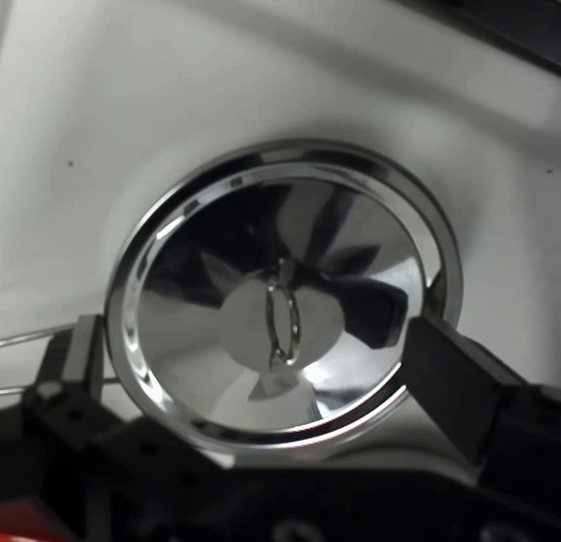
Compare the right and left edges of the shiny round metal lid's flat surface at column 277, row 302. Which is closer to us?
Left
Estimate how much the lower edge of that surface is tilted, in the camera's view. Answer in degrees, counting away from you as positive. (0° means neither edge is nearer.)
24
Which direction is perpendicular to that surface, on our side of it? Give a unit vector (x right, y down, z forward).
x=0.21, y=0.35, z=-0.91
